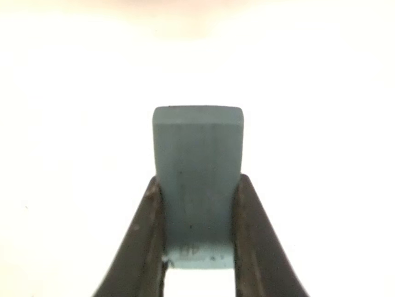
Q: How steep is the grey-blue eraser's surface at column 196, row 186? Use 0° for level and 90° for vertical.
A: 6°.
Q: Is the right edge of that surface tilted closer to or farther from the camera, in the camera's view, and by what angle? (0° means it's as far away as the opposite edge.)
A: 4° farther.
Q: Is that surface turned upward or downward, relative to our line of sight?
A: Down.
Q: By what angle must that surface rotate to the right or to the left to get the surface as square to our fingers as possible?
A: Turn it 4° left.
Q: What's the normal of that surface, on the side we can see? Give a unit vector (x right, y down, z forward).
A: [0.06, 0.50, -0.86]
